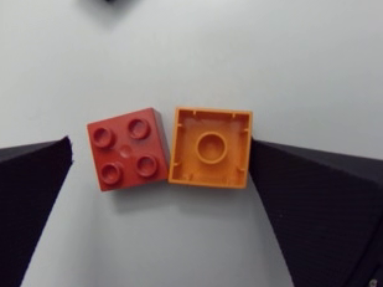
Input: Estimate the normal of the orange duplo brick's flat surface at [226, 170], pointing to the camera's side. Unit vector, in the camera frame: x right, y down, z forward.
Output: (-0.07, -0.10, -0.99)
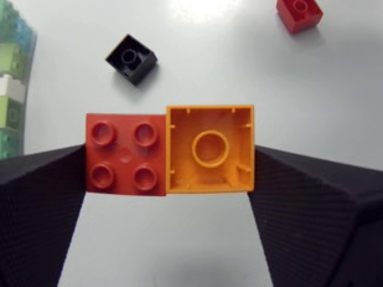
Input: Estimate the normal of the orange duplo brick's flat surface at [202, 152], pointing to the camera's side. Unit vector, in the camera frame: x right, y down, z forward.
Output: (0.12, 0.11, -0.99)
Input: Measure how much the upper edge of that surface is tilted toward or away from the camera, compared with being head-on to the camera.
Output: toward by 8 degrees
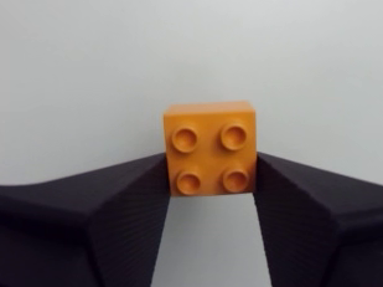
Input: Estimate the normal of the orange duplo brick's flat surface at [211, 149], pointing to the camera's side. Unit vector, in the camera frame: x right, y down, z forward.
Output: (-0.06, 0.24, -0.97)
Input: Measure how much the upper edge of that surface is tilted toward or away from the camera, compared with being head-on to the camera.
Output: toward by 15 degrees
